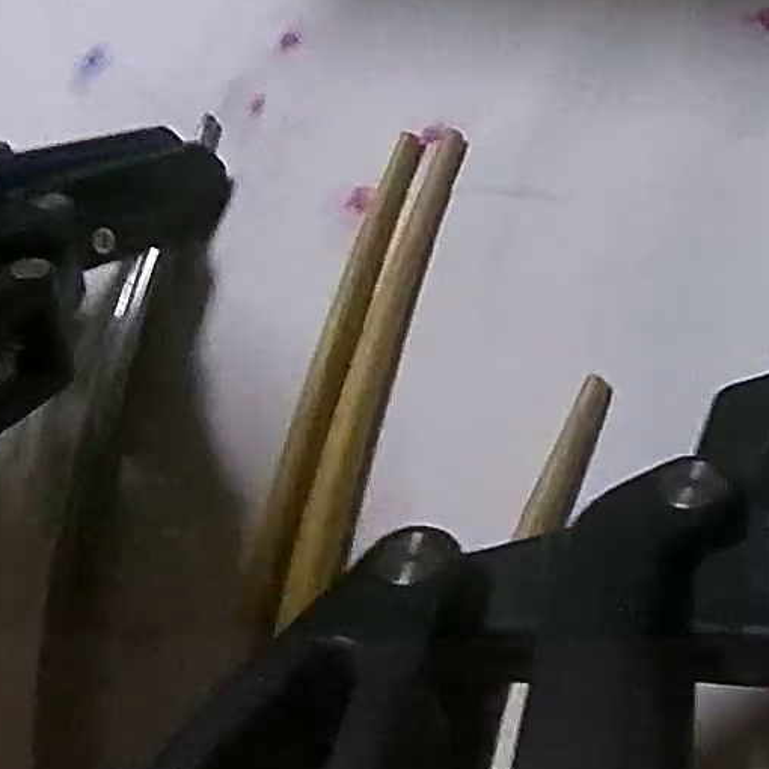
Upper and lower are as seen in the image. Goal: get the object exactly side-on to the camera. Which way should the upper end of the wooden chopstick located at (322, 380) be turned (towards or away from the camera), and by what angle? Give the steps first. Ends: upper (415, 135); lower (255, 630)
Axis, lower to upper (right, down, forward): (0.34, -0.93, 0.16)
Result: turn it towards the camera by 9 degrees
